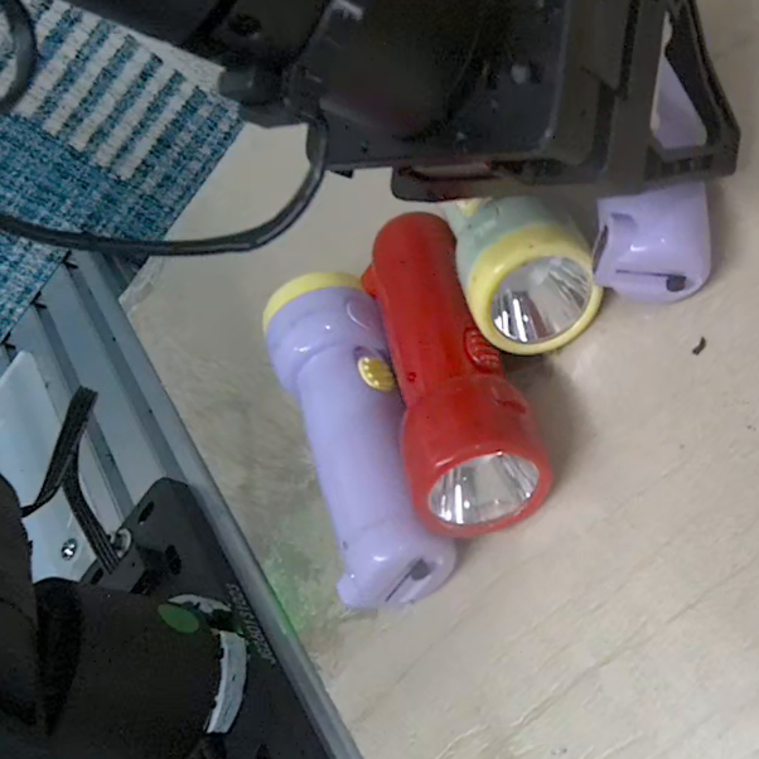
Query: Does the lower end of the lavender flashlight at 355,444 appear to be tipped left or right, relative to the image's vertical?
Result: right
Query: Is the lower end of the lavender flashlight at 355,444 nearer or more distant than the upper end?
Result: nearer
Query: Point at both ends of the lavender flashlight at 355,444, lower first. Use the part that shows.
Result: 403,605 and 306,275
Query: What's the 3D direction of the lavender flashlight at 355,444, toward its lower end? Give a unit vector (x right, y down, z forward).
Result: x=0.23, y=0.74, z=-0.63
